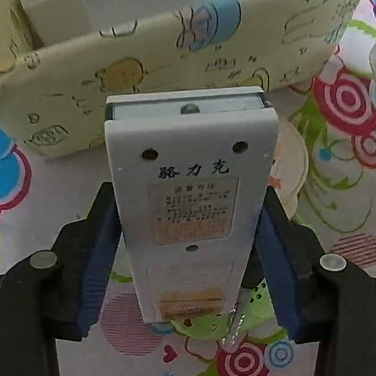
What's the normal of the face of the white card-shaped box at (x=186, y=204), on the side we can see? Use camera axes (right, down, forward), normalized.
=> x=0.11, y=0.69, z=-0.72
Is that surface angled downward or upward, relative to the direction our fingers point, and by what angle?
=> downward by 14 degrees
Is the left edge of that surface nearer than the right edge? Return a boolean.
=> true
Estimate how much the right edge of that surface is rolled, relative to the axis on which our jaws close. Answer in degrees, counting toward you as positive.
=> -5
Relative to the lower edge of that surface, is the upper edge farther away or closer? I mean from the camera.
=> closer
